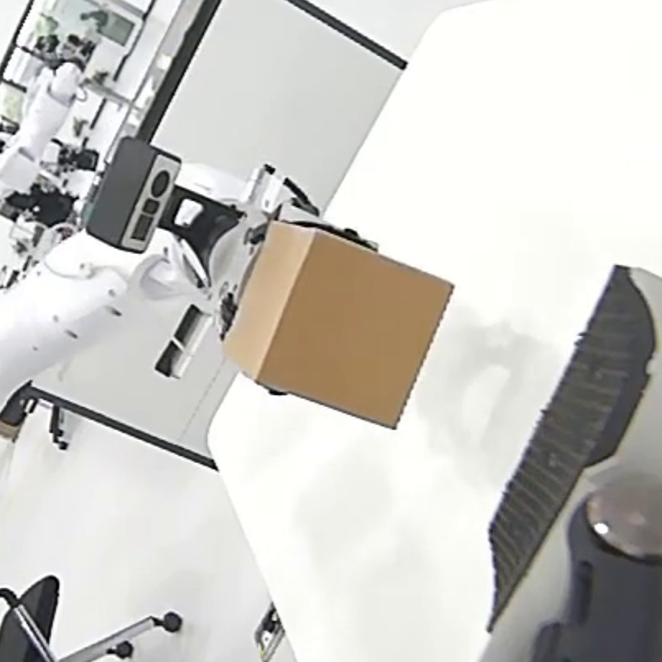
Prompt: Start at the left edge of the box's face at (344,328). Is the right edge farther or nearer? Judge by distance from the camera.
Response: farther

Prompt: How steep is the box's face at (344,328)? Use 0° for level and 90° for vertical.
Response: 88°

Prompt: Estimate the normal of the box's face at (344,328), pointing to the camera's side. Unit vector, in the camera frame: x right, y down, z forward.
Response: x=0.36, y=0.23, z=-0.90

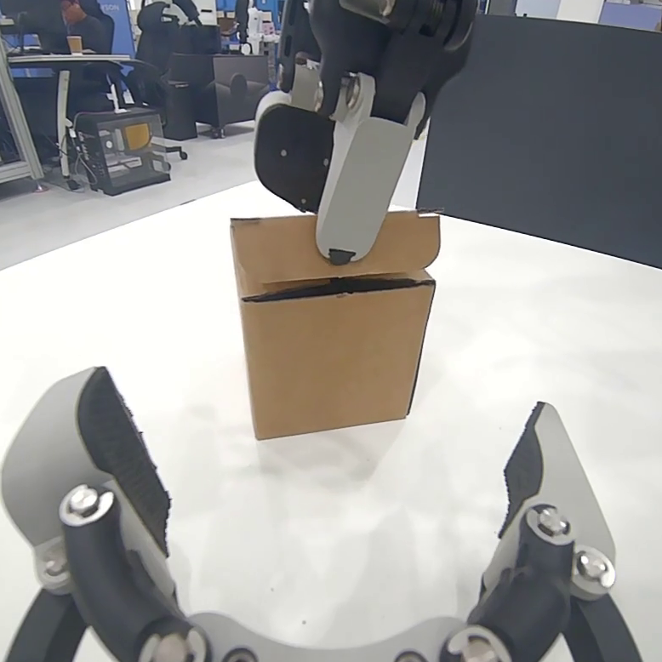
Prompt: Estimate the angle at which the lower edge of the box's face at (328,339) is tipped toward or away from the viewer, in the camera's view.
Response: away from the viewer by 29°

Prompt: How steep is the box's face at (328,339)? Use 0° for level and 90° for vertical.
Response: 84°

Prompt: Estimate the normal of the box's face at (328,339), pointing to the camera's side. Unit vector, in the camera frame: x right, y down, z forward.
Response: x=0.21, y=0.46, z=-0.86

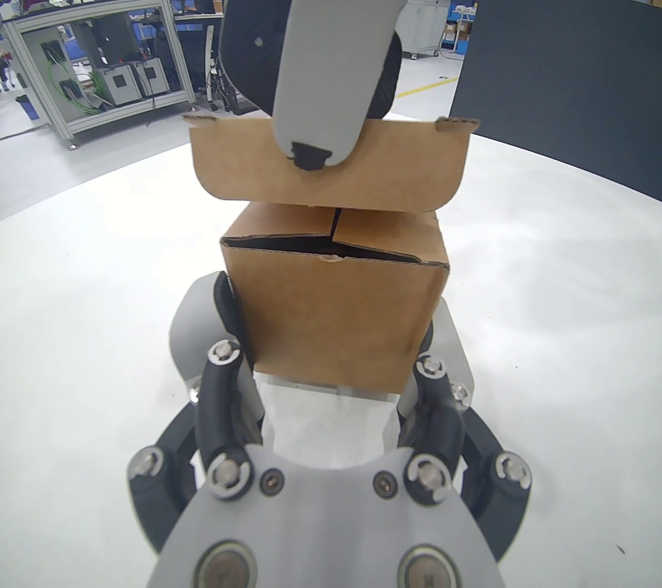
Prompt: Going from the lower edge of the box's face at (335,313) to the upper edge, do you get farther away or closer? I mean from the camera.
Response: closer

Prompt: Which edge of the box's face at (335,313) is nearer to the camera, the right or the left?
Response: the right edge

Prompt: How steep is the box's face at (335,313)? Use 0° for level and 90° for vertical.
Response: 78°

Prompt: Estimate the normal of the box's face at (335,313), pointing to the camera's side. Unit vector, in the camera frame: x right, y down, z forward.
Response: x=-0.16, y=0.60, z=-0.79

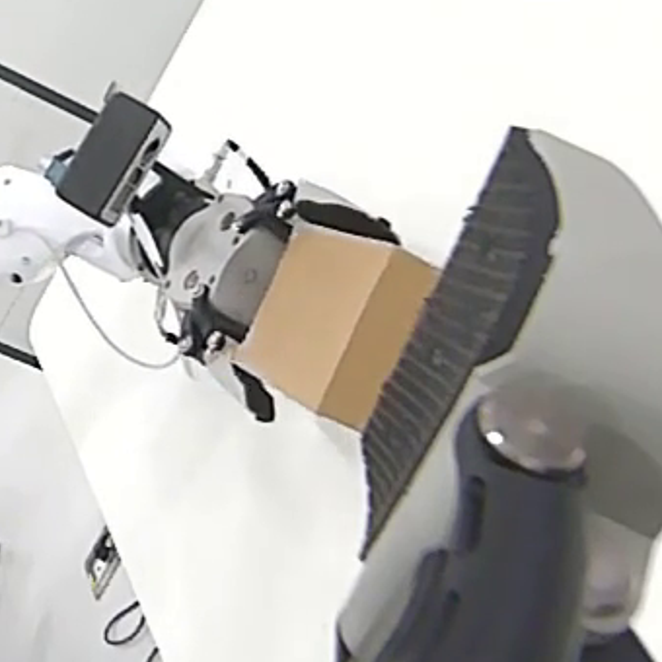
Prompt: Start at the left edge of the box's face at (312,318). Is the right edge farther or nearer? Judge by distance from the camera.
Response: nearer

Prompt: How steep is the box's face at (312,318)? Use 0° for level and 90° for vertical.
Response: 2°

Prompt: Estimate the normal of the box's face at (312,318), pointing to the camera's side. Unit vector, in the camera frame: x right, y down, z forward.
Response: x=-0.75, y=-0.38, z=-0.55

